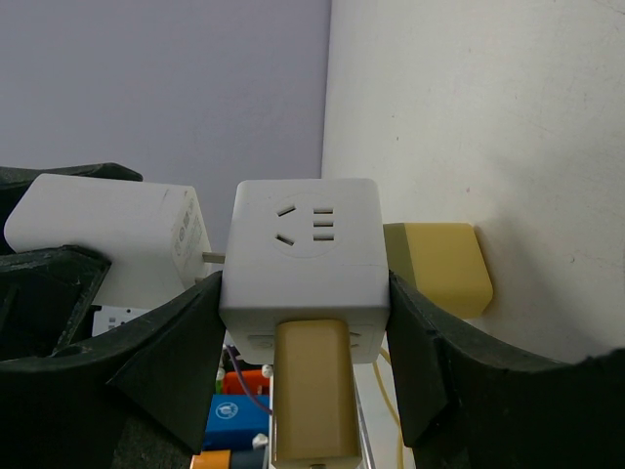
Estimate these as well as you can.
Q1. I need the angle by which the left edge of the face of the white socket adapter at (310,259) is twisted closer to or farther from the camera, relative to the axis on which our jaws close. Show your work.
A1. Normal (right, down, forward): x=0.00, y=-0.58, z=-0.82
Line between the fingertips: x=1.00, y=0.00, z=-0.03
Result: closer by 2 deg

